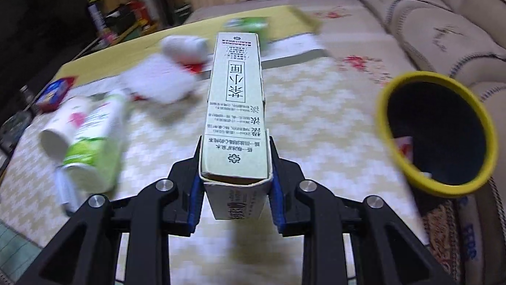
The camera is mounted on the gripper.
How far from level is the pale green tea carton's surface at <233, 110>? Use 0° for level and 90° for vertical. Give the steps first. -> Normal (right, down, forward): x=0.02, y=-0.54, z=-0.84
Up: x=-0.14, y=-0.60, z=-0.79
Result: 10°
